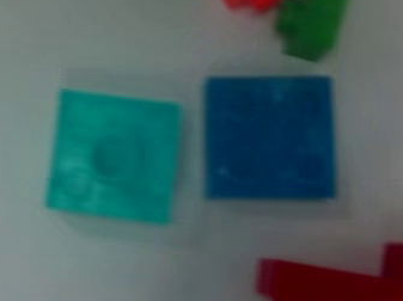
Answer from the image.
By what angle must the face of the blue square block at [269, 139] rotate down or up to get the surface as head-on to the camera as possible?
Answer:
Turn it down by 9°.
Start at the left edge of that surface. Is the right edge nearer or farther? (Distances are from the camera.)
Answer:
Farther.
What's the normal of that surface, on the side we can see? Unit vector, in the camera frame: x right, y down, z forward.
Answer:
(0.17, -0.13, -0.98)
